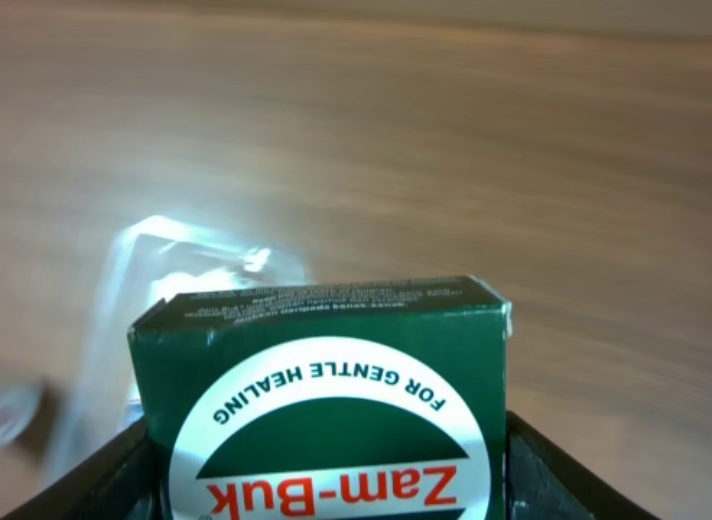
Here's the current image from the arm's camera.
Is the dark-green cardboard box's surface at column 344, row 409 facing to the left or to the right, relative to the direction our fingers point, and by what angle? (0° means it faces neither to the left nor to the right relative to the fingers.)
2° to the right

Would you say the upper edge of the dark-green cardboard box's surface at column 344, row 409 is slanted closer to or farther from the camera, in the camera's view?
closer to the camera

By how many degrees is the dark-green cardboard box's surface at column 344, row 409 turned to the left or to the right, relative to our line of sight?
2° to the right

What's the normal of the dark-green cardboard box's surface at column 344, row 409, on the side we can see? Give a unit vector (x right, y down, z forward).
x=0.05, y=0.14, z=-0.99

